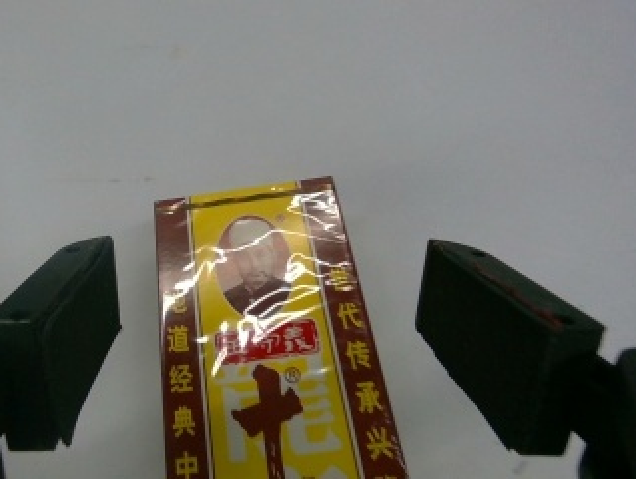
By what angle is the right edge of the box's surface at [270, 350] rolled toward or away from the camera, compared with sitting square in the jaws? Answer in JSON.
{"direction": "toward", "degrees": 5}
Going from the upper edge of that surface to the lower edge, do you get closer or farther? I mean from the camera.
closer
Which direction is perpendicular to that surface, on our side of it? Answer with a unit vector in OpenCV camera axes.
(0.10, -0.44, -0.89)
